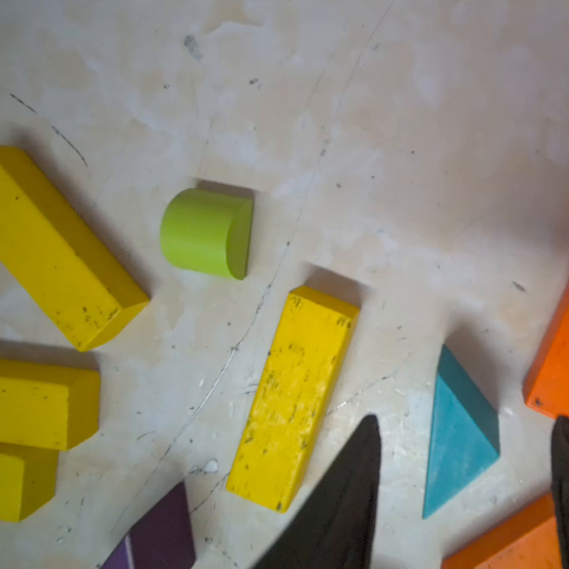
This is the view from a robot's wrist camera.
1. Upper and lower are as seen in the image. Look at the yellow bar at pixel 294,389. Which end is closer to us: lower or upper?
The upper end
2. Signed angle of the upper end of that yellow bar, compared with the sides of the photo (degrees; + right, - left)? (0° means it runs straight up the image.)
18
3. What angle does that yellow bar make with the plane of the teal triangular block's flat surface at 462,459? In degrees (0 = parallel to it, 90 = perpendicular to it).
2°
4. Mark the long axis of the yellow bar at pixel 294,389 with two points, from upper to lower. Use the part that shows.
326,292 and 255,508
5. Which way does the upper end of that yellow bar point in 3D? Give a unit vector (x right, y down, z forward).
(0.27, -0.92, -0.28)
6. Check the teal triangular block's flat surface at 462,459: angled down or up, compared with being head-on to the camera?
Down
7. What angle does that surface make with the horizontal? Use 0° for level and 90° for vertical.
7°
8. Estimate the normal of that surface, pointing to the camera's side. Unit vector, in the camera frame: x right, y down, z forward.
(-0.33, 0.22, -0.92)
